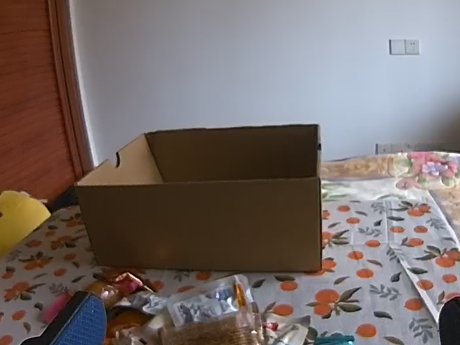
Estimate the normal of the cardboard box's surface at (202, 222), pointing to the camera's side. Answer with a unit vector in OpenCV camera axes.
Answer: (-0.19, 0.39, -0.90)
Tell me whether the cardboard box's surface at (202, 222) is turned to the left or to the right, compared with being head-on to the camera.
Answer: to the left
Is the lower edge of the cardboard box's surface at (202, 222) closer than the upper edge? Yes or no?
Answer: no
